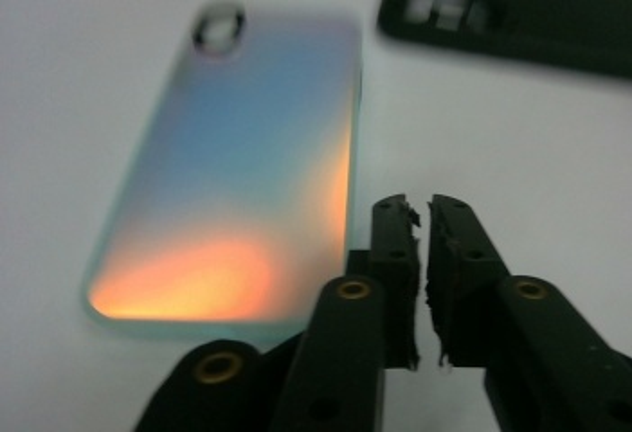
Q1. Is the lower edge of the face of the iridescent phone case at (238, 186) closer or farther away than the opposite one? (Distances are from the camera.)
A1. closer

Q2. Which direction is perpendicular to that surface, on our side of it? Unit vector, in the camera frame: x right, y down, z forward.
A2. [-0.06, -0.48, -0.87]

